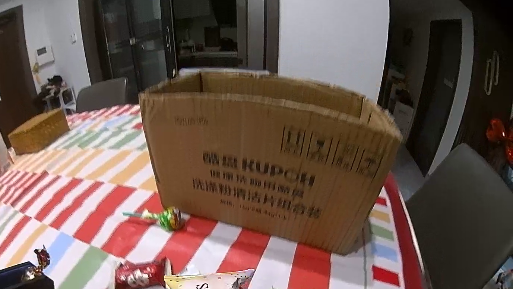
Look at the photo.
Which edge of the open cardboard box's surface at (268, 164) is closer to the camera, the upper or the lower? upper
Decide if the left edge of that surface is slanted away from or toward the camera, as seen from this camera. away
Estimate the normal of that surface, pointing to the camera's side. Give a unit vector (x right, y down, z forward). x=-0.25, y=0.43, z=-0.87
